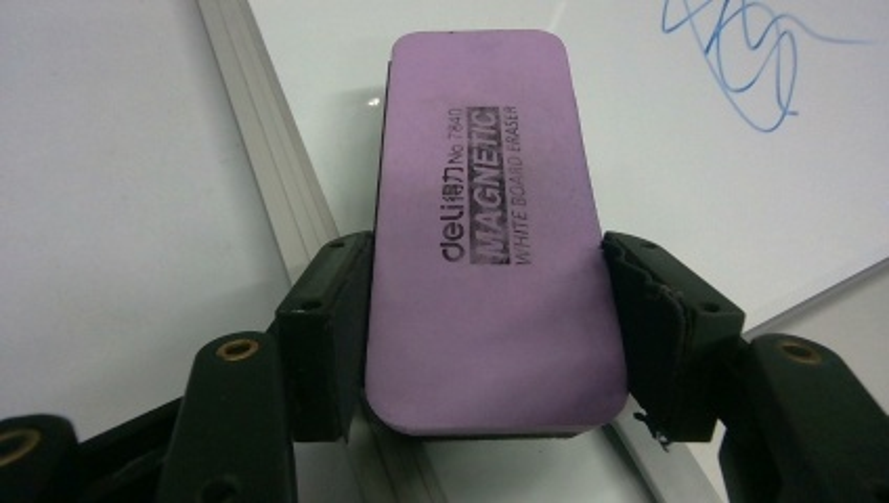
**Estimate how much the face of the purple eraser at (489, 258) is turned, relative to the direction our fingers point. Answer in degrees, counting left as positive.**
-1

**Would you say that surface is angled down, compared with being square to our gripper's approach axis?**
no

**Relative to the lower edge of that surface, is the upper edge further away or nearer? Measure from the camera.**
further away

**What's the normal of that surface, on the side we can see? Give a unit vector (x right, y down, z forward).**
x=0.01, y=-0.40, z=-0.91

